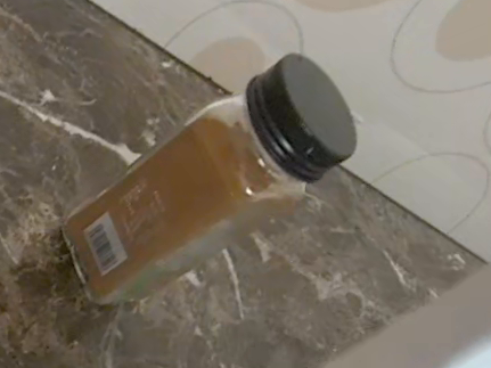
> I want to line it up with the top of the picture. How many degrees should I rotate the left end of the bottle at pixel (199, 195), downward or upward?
Turn it up by 35°
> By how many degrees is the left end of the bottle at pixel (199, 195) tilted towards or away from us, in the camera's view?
Away by 24°
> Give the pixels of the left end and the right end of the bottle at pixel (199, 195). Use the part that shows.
(79, 280) and (341, 94)
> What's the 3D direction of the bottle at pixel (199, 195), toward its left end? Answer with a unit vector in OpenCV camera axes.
(-0.78, 0.51, 0.35)
